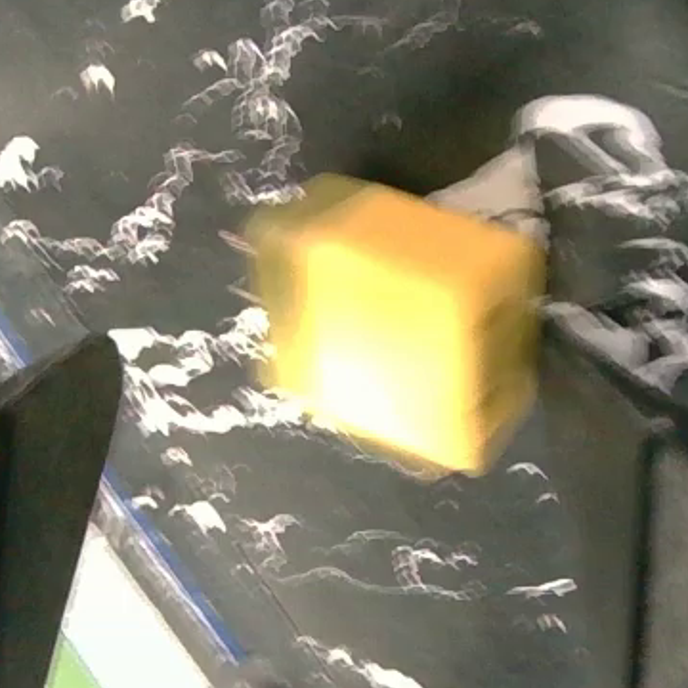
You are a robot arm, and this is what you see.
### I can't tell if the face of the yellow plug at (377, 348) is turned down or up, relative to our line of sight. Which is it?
down

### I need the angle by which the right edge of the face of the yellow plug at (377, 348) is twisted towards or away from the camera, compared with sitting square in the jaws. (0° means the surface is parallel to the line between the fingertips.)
towards the camera by 35 deg

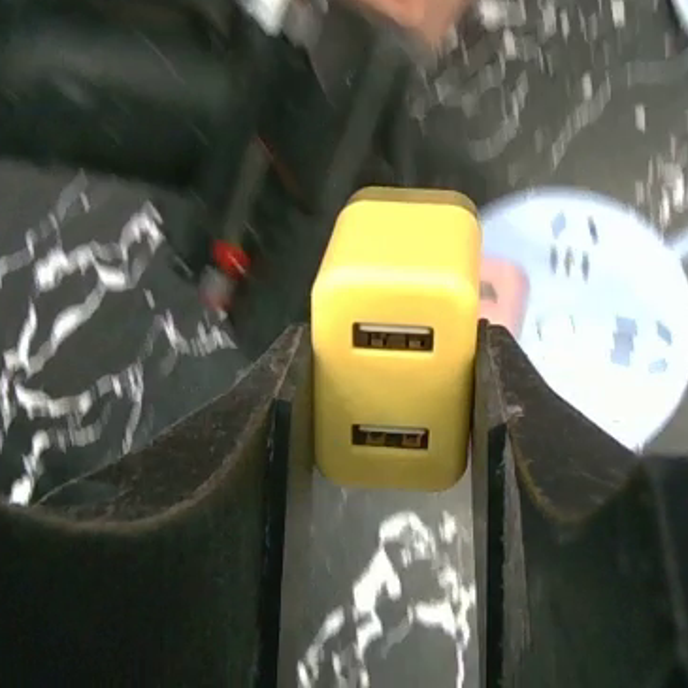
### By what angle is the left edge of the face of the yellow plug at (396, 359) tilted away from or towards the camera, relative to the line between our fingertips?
away from the camera by 5 deg

